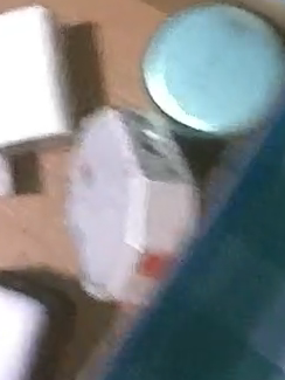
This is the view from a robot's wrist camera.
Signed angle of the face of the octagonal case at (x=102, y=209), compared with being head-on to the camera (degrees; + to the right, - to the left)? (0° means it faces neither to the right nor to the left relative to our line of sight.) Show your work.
Normal (right, down, forward): [-0.90, -0.08, -0.43]
Result: -67

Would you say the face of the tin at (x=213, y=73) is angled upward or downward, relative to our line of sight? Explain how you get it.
Normal (right, down, forward): [-0.14, -0.14, -0.98]
Result: upward

